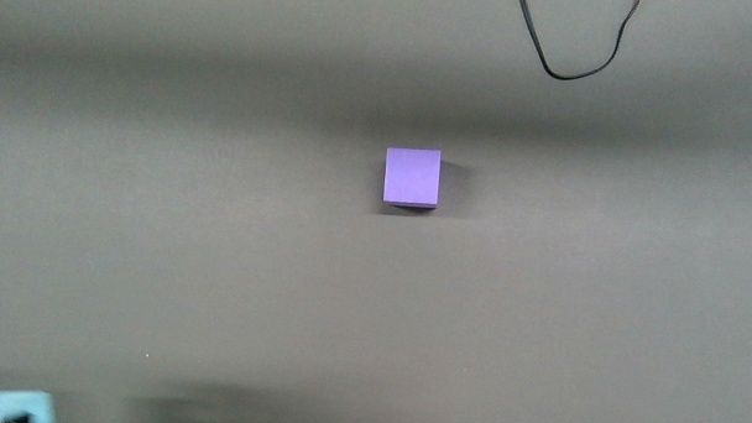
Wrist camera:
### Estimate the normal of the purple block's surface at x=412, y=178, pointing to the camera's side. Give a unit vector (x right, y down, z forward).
x=-0.09, y=-0.06, z=-0.99

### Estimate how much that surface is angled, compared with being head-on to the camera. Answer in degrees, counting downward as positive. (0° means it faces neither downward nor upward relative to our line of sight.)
-7

